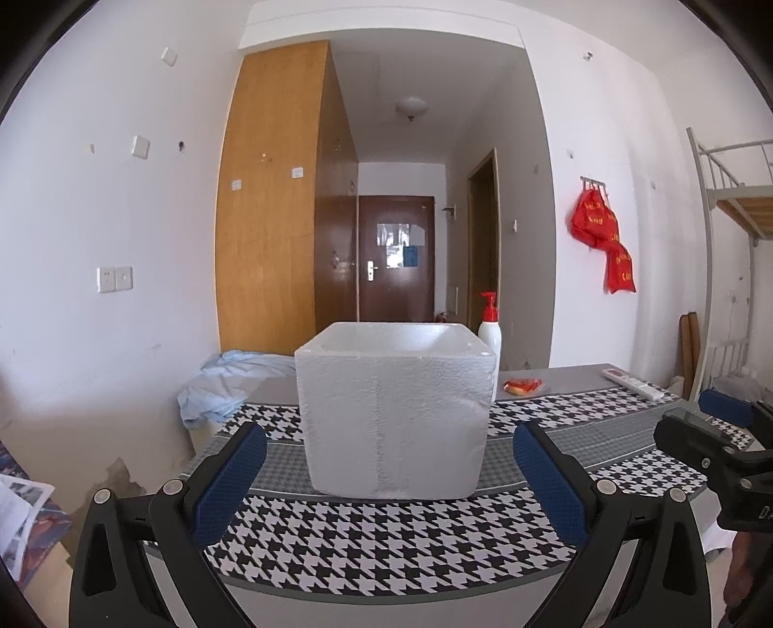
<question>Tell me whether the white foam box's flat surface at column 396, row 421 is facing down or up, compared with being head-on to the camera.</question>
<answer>down</answer>
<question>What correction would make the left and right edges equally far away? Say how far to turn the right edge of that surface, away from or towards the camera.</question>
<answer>turn it 1 degree away from the camera</answer>
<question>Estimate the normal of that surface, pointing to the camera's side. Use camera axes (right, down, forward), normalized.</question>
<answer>[-0.05, 0.13, -0.99]</answer>
